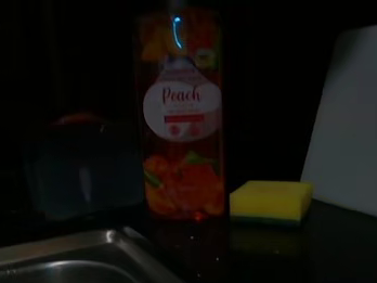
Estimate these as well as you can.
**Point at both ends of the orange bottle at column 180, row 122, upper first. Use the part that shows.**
column 170, row 9 and column 189, row 221

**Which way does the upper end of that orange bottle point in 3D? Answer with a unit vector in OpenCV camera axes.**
x=-0.09, y=-0.99, z=-0.13

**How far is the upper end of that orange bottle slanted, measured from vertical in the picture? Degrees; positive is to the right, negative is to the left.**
-5

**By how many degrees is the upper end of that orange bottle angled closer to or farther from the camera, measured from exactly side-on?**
5° closer to the camera

